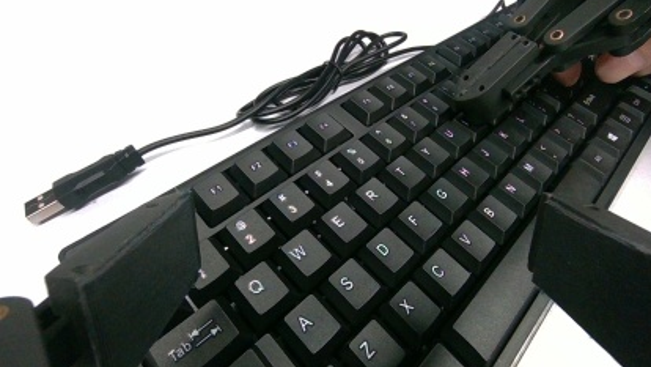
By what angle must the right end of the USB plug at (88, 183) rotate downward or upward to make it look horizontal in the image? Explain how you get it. Ends: right (140, 154); left (26, 216)
Result: Turn it 29° downward
